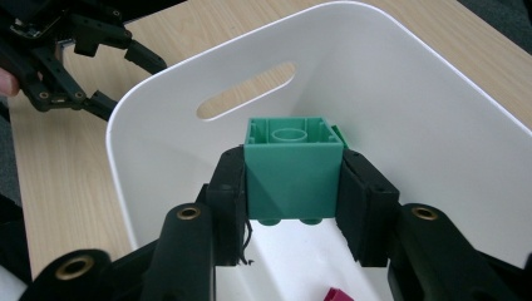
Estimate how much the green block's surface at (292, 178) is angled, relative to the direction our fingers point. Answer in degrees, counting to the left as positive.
0
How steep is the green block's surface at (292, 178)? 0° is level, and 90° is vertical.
45°.
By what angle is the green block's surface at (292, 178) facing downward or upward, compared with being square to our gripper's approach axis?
0°.
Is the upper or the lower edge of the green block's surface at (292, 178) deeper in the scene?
The lower edge.
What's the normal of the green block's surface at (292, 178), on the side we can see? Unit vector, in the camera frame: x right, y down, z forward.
[0.01, 0.32, -0.95]
